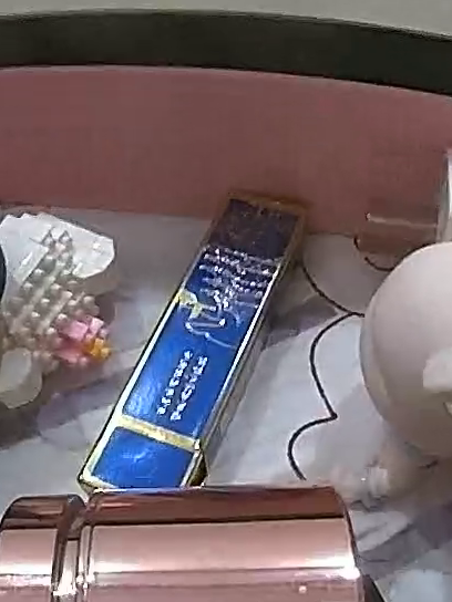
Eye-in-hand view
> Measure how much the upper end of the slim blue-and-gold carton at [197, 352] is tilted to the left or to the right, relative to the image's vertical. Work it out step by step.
Ends: upper [273, 195]; lower [122, 509]
Result: 26° right.
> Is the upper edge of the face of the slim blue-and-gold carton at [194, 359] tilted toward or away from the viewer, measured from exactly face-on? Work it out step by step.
Normal (right, down, forward): x=-0.03, y=-0.57, z=-0.82
Result: Away.
